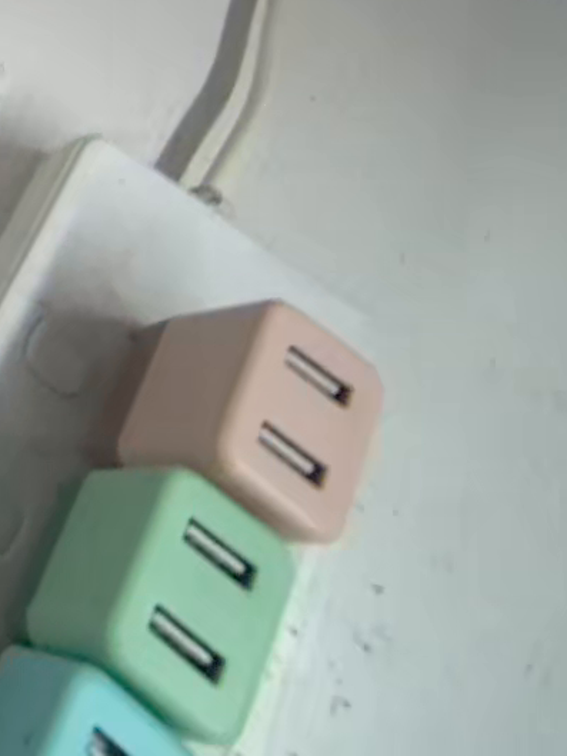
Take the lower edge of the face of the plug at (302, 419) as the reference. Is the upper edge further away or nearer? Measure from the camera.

further away

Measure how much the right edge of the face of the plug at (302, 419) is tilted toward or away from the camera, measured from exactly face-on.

38° away

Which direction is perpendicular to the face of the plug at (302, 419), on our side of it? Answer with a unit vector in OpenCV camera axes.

(0.60, -0.17, -0.78)

